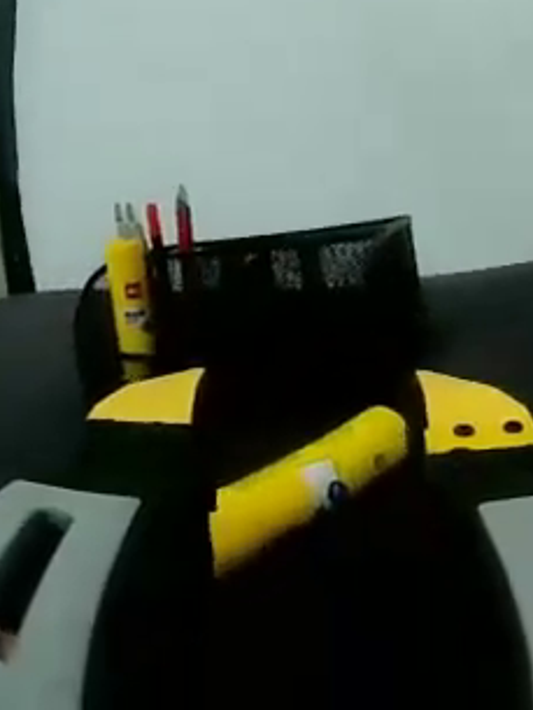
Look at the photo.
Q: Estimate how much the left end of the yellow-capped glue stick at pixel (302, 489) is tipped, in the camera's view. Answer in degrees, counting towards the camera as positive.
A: 31
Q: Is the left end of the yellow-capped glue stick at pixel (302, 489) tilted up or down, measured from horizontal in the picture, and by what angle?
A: 33 deg down
